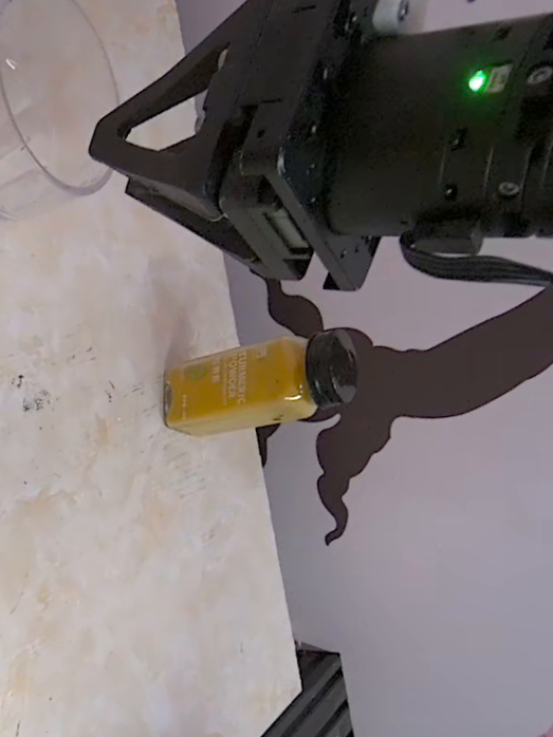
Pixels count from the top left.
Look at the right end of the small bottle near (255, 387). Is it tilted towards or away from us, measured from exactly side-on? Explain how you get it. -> Ends: right (359, 366); left (163, 405)
Axis, left to right (right, down, forward): (0.94, -0.16, -0.32)
Result: Towards.
